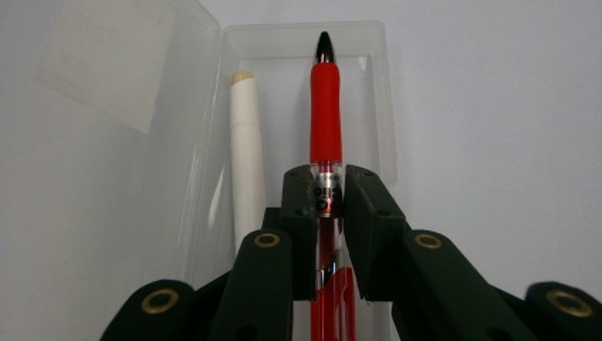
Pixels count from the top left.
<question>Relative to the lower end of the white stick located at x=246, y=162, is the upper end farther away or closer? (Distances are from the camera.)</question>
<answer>farther away</answer>
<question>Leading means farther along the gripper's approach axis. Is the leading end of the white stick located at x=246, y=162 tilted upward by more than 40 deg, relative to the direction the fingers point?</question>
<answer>yes</answer>
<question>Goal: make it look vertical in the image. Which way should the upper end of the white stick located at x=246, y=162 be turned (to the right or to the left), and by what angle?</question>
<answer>turn it 3 deg to the right</answer>
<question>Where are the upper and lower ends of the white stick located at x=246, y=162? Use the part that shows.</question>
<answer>x=242, y=71 and x=251, y=251</answer>
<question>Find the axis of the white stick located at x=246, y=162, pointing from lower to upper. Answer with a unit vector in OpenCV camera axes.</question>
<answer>(-0.10, -0.94, 0.32)</answer>
